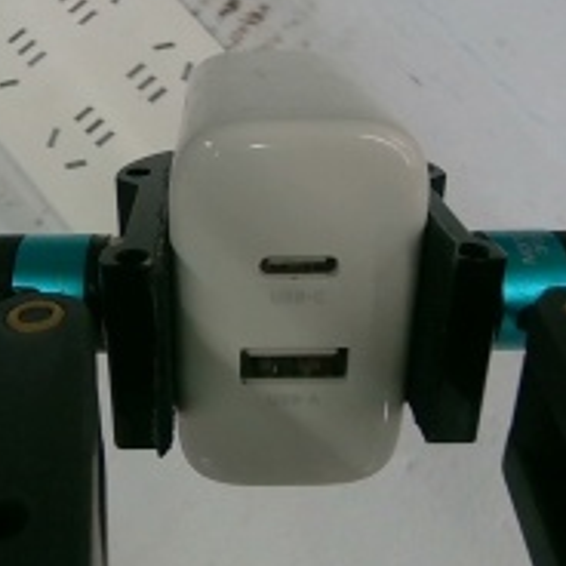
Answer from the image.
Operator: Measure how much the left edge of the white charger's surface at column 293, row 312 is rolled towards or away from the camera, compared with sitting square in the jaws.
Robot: towards by 1°
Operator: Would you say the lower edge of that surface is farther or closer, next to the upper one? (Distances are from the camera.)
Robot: farther
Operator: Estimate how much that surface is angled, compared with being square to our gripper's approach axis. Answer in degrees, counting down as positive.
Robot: 0
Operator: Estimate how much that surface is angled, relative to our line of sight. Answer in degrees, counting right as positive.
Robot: 9
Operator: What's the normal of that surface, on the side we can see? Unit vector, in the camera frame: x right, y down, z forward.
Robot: (0.12, 0.42, -0.90)
